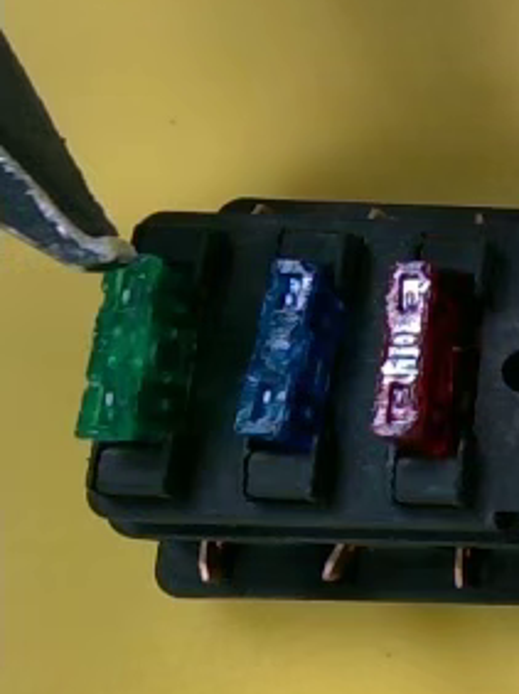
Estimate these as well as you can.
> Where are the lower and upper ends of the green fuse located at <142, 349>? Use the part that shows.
<127, 443> and <156, 257>
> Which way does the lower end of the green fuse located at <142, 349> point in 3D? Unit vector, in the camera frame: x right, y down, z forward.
(-0.10, 0.98, -0.19)
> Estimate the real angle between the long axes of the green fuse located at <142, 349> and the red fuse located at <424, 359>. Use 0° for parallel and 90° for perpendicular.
3°
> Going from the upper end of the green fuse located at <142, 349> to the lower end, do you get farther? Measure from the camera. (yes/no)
no
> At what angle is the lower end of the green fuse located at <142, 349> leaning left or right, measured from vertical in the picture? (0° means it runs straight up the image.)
9° left
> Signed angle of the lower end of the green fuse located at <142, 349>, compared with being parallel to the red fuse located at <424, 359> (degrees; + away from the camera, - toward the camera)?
3
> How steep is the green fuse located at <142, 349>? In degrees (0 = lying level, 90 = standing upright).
1°
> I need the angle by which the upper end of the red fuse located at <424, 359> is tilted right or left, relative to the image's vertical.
4° right
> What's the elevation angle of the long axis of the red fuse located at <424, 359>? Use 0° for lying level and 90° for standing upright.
2°
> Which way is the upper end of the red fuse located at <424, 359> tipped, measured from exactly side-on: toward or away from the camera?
away
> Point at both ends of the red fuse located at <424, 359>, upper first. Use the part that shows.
<431, 262> and <418, 456>
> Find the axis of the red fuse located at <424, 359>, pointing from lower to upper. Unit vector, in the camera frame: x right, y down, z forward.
(0.10, -0.96, 0.24)
